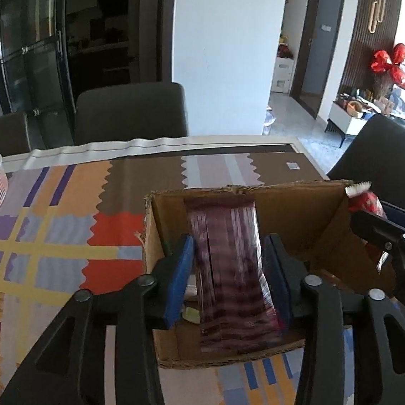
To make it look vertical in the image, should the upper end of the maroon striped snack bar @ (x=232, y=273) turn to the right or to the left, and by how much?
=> Turn it 7 degrees right.
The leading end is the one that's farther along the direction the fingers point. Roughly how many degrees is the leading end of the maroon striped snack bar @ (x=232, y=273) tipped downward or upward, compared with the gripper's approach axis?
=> 47 degrees up.
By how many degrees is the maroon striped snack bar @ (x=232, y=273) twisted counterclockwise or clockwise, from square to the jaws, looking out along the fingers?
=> 8 degrees CCW.
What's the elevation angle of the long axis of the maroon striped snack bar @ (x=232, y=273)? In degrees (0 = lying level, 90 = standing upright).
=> 19 degrees.
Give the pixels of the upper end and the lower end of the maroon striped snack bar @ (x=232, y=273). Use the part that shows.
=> (x=223, y=194) and (x=241, y=351)
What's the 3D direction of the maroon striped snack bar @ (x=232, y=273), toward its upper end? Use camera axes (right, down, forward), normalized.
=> [-0.06, -0.92, 0.40]
